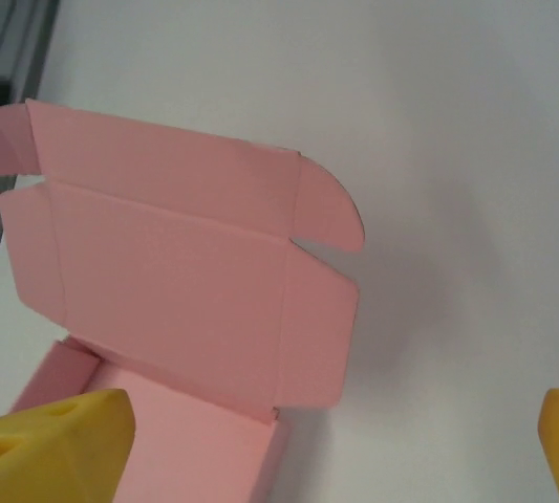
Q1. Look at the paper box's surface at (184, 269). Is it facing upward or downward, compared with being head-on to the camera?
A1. Down

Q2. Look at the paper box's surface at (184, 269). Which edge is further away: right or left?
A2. Left

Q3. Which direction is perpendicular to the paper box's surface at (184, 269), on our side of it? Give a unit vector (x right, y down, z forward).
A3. x=-0.48, y=0.33, z=-0.81

